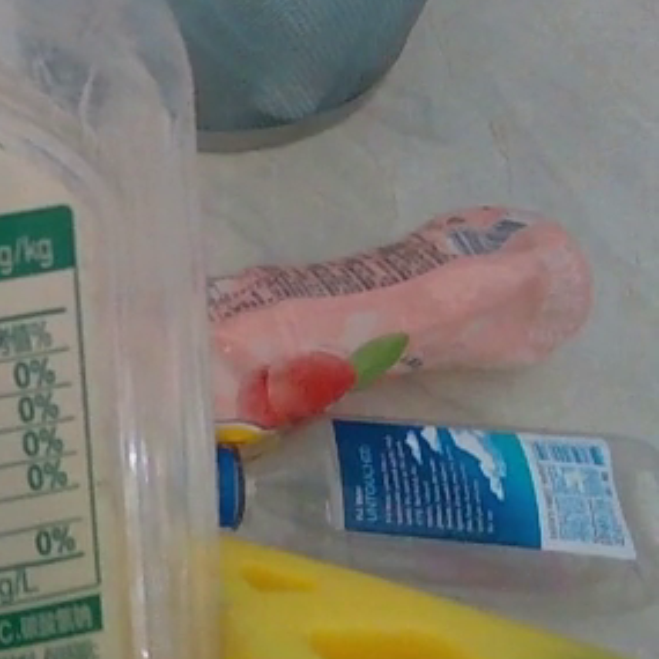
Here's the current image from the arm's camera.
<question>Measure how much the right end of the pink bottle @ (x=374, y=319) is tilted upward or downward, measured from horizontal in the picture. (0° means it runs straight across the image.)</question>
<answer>Upward by 17°.</answer>
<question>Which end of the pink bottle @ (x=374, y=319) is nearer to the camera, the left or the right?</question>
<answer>The left end.</answer>
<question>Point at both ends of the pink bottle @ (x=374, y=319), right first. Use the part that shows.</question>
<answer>(x=582, y=254) and (x=196, y=374)</answer>
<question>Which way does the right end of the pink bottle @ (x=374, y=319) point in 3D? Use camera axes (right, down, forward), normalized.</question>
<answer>(0.84, -0.30, 0.45)</answer>
